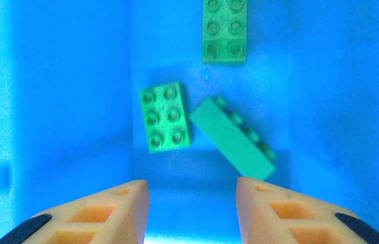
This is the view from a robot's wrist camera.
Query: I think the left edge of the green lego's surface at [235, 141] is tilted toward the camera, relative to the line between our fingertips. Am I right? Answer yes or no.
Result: No
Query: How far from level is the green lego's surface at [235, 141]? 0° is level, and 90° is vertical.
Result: 2 degrees
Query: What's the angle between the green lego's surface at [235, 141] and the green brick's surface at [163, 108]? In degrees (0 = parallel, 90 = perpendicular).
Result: 3 degrees
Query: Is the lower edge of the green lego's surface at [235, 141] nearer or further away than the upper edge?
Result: Further away
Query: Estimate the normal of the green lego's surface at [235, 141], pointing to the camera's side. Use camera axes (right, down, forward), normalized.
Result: [-0.20, 0.13, -0.97]
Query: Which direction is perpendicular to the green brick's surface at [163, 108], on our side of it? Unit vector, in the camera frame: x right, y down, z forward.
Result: [-0.16, 0.10, -0.98]
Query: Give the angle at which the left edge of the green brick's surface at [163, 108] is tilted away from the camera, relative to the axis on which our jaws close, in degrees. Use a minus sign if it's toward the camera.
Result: 9
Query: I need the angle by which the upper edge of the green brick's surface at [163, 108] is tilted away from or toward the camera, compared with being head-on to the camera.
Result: 2 degrees toward the camera
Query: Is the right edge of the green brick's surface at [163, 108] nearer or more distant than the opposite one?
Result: Nearer
